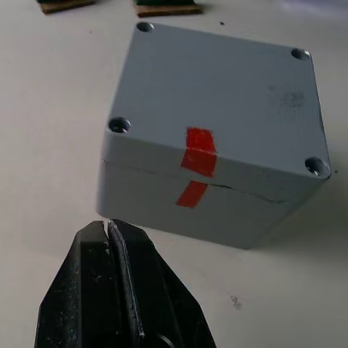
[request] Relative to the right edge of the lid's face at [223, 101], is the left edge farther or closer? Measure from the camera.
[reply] closer
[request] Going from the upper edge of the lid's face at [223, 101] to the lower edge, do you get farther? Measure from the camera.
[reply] no
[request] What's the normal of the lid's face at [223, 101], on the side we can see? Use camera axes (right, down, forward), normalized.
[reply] [0.27, -0.58, -0.77]
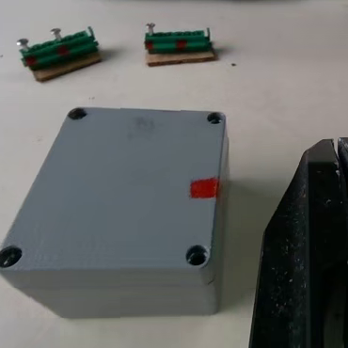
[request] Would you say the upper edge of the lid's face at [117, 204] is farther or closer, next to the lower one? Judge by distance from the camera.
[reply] farther
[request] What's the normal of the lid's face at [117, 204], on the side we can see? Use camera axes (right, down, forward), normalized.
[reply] [-0.15, -0.57, -0.81]
